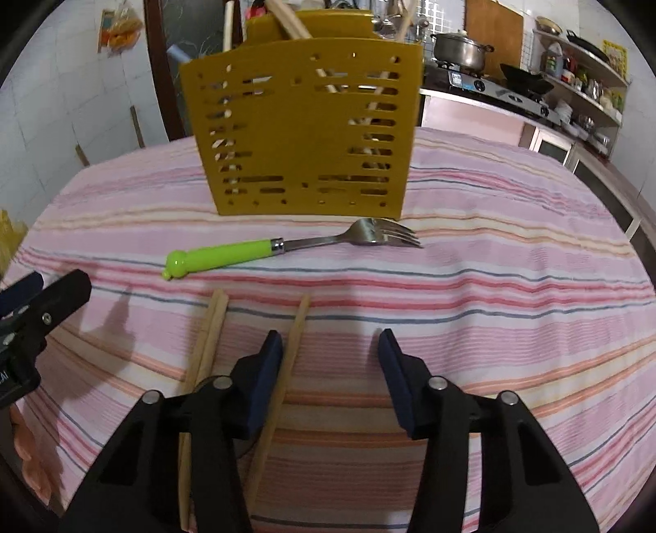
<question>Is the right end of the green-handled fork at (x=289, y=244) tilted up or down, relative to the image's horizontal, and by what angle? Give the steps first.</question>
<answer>Ends: right (x=420, y=226); left (x=161, y=268)
Result: 9 degrees up.</answer>
